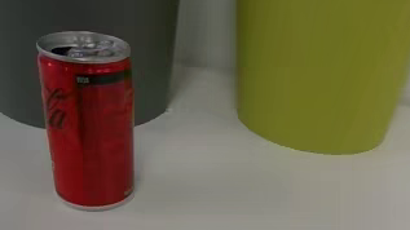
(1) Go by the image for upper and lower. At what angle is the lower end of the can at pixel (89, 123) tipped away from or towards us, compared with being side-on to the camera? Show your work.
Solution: Ends: lower (99, 209); upper (79, 31)
Axis, upper to lower (right, down, forward): [-0.04, 0.92, 0.38]
Result: 24° away
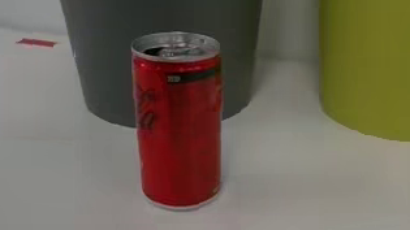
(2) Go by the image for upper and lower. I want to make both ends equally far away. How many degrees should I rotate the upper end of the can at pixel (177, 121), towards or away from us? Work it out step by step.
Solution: Ends: upper (173, 31); lower (182, 209)
Axis, lower to upper (right, down, forward): [-0.02, -0.92, -0.39]
Result: turn it 24° away from us
